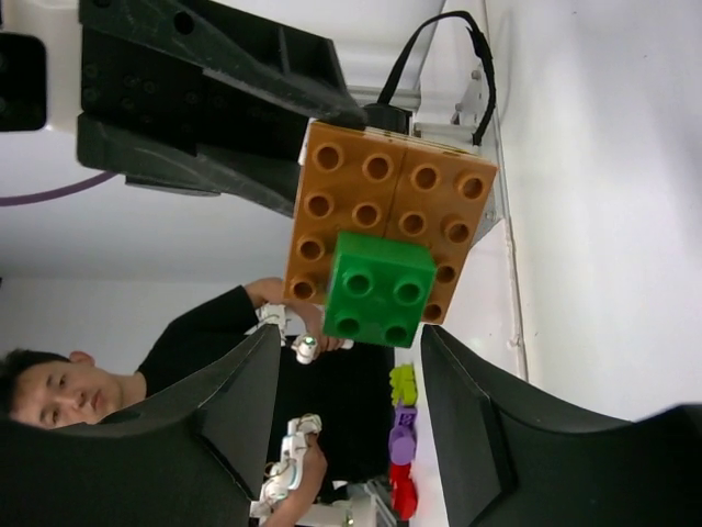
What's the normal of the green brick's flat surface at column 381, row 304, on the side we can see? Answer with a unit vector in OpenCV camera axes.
[-0.07, 0.42, -0.90]
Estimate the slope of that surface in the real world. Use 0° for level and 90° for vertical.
82 deg
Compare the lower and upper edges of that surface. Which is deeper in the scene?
lower
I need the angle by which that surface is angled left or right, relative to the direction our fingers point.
left by 4 deg
